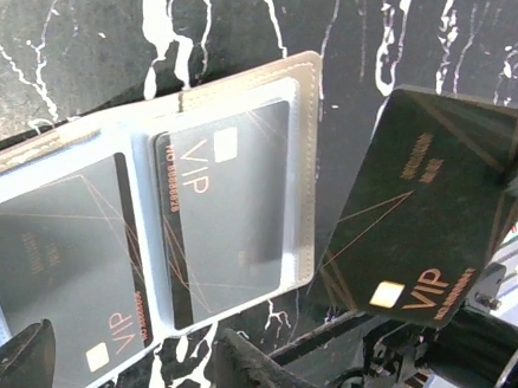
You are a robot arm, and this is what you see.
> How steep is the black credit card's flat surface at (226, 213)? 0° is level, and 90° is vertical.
9°
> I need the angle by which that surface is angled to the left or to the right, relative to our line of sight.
right by 38°
